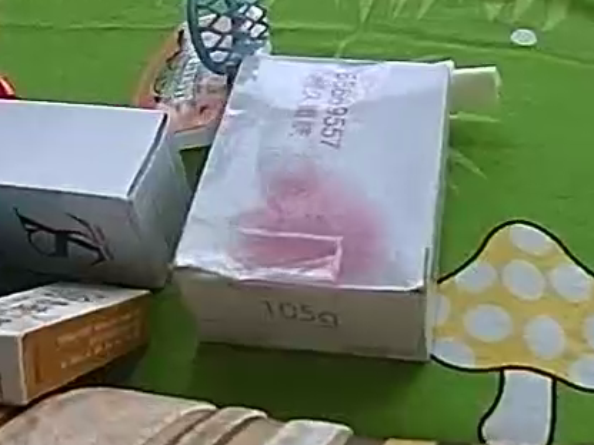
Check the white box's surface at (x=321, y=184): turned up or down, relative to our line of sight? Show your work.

Normal (right, down, forward): x=-0.09, y=-0.64, z=-0.76
Result: Up.

